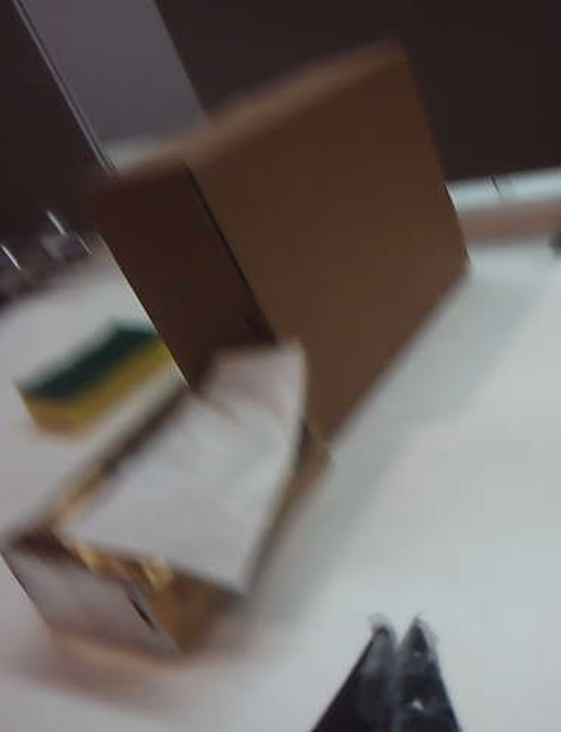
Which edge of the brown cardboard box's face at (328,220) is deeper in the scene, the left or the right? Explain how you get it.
Normal (right, down, forward): [0.72, -0.02, -0.69]
Result: The right edge
